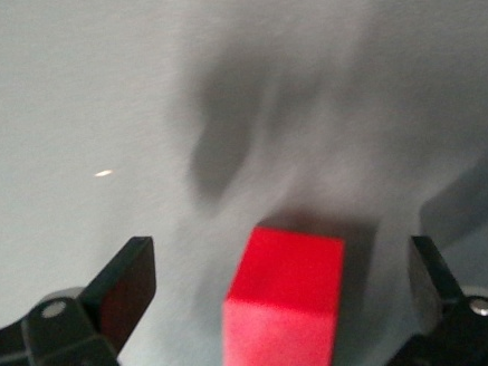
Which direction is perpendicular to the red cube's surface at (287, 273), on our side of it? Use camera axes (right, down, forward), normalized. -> [-0.01, -0.84, -0.53]
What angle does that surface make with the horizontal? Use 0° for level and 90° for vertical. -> 88 degrees
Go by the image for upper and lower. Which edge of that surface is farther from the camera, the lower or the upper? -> upper
